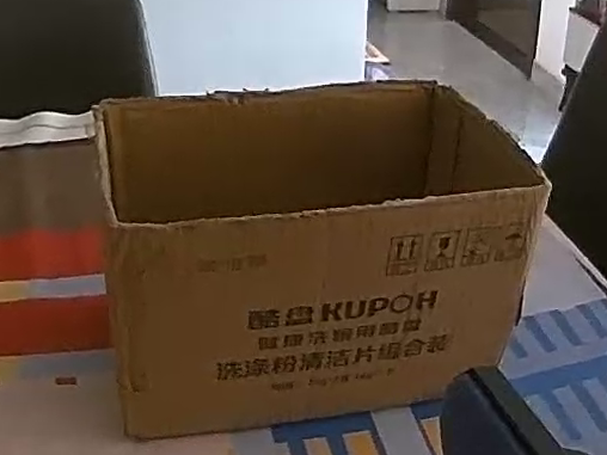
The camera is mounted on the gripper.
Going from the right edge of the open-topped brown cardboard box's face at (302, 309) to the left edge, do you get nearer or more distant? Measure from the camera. Nearer
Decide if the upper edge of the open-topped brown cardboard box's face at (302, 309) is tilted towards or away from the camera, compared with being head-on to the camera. Towards the camera
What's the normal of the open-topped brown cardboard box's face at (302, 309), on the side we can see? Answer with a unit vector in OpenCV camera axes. [0.24, 0.55, -0.80]
